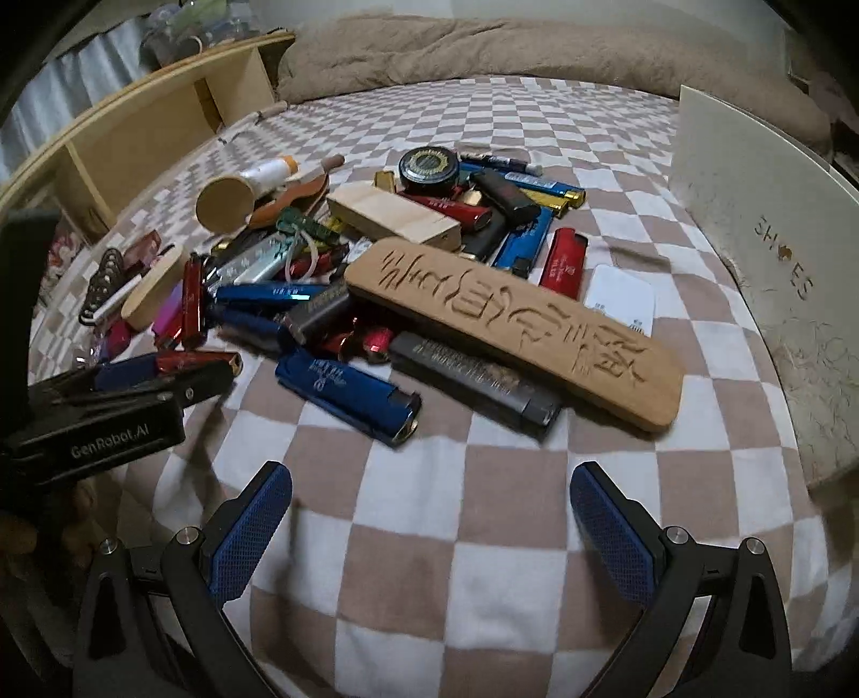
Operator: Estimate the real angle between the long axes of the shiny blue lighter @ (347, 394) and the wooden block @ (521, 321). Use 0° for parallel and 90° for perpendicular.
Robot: 8°.
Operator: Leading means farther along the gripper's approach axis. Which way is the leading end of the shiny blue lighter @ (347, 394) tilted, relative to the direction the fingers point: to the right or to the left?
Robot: Left.
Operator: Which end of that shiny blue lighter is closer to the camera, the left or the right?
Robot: Right.
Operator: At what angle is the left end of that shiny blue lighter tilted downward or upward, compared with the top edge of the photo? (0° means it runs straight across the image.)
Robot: 26° up.
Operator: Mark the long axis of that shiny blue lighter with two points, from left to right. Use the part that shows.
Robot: (280, 359) and (416, 427)
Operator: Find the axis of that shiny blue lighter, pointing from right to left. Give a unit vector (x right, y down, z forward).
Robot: (-0.85, -0.29, 0.44)
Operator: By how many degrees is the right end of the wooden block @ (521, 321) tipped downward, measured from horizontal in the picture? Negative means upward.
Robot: 24
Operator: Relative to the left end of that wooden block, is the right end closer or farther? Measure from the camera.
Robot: Closer.
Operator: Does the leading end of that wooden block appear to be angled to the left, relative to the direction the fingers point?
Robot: Yes.
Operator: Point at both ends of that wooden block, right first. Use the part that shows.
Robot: (682, 402) and (352, 254)
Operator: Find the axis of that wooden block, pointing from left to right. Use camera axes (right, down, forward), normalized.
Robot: (0.83, 0.41, -0.38)
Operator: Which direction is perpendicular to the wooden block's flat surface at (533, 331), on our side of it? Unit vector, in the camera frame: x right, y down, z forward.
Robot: (-0.08, -0.58, -0.81)
